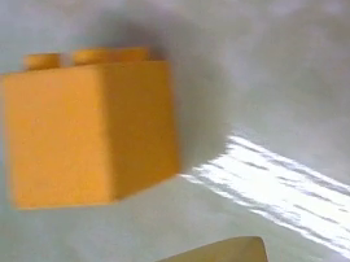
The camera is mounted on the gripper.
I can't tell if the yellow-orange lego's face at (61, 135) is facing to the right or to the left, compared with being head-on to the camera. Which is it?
To the left.
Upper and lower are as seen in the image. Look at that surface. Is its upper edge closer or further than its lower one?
Closer.
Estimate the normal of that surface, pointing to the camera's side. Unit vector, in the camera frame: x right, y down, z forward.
x=-0.53, y=0.16, z=-0.83
